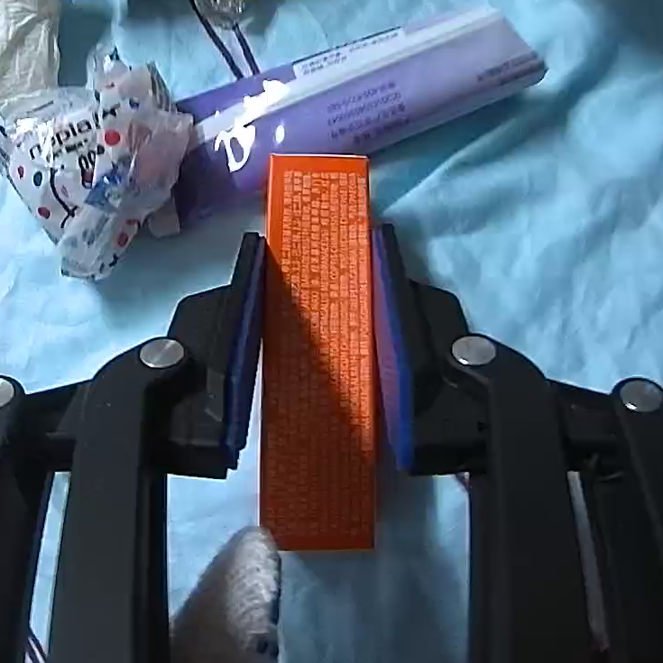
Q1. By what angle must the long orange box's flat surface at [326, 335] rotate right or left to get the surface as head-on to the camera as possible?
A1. Turn it 1 degree left.

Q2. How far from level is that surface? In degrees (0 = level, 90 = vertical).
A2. 3 degrees.

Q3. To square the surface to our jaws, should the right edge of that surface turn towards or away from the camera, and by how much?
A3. Turn it 1 degree away from the camera.

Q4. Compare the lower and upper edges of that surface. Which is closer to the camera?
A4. Lower.

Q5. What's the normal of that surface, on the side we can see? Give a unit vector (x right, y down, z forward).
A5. [0.03, -0.19, -0.98]

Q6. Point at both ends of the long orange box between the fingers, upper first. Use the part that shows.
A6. [316, 156] and [323, 551]

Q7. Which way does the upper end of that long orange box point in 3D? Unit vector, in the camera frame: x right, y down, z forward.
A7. [-0.03, -0.98, 0.19]

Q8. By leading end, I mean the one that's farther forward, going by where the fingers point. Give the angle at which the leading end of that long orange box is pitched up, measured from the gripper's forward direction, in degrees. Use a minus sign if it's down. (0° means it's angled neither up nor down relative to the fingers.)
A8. 41

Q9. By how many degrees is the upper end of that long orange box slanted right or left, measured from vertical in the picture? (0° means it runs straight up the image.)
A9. 1 degree left.

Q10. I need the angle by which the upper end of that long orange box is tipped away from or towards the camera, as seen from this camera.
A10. 10 degrees away.

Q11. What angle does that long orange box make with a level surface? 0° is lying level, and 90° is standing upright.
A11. 0 degrees.

